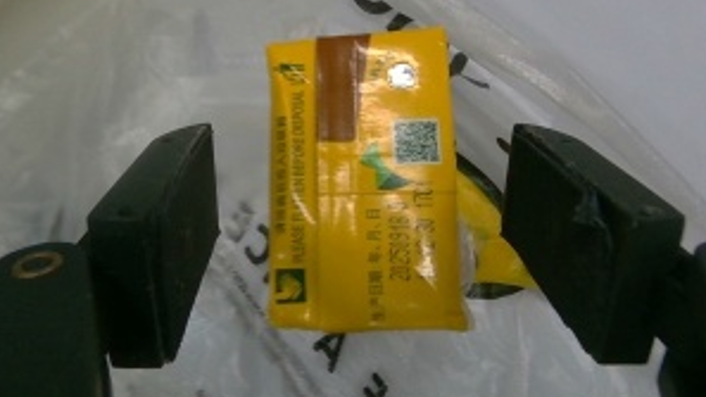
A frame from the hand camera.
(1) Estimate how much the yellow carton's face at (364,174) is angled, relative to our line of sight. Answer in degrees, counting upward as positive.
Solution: 10
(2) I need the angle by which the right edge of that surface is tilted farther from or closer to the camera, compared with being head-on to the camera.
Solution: Closer by 1°.
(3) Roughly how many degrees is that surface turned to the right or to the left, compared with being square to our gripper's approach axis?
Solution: Left by 6°.
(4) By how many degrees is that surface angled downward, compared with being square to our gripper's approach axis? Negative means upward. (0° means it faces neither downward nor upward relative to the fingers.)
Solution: -31
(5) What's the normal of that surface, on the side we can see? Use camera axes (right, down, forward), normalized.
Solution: [-0.05, -0.13, -0.99]
